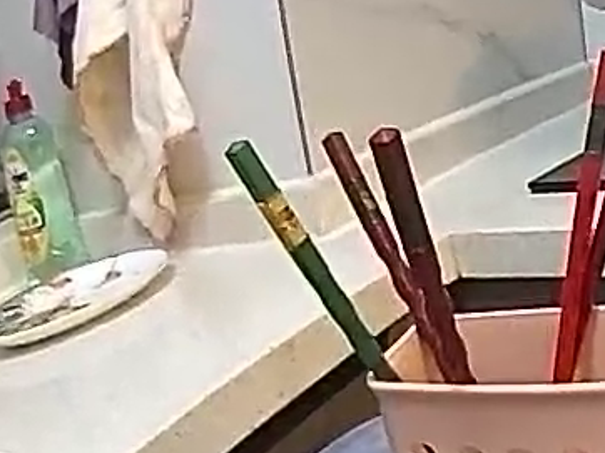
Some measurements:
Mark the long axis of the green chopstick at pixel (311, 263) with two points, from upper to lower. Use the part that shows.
(234, 143) and (391, 382)
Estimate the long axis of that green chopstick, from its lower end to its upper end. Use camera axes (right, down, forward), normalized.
[-0.53, -0.79, -0.32]
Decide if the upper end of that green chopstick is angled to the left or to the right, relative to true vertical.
To the left
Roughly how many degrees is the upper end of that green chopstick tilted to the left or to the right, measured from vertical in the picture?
To the left by 33°
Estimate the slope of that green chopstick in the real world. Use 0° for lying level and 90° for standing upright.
70°
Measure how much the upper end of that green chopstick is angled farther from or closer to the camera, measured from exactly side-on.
Closer to the camera by 21°
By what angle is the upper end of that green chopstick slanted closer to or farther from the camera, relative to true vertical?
Closer to the camera by 7°
